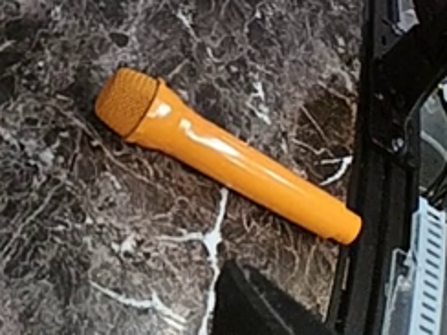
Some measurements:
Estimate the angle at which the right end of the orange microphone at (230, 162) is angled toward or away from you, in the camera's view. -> Away from me by 26 degrees
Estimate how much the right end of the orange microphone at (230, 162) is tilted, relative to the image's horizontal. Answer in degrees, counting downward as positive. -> 30
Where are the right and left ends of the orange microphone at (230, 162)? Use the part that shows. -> (357, 234) and (103, 89)
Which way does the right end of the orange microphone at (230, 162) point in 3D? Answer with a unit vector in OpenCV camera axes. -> [0.79, 0.45, 0.42]
